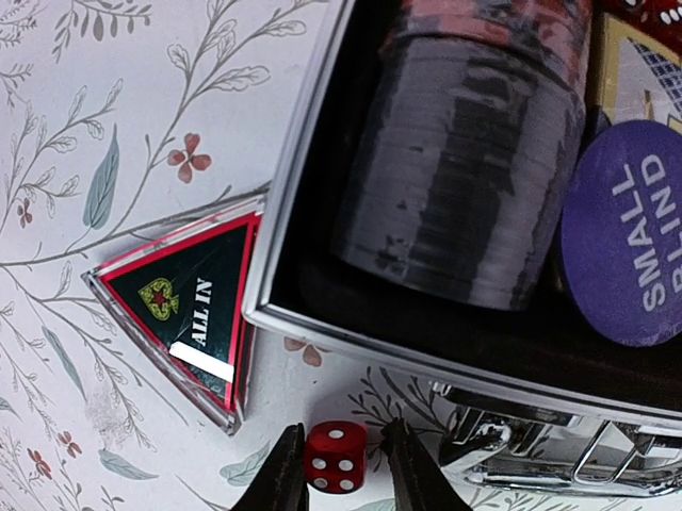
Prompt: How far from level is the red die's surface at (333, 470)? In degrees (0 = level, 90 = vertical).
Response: 5 deg

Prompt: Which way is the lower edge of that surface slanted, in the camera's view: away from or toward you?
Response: Away

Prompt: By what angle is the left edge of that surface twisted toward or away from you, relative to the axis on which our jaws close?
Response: Away by 3 deg

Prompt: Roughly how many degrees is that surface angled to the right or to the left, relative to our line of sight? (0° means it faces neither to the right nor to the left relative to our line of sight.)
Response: Left by 5 deg

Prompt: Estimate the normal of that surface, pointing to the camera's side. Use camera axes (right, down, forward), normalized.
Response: [-0.05, 0.12, -0.99]

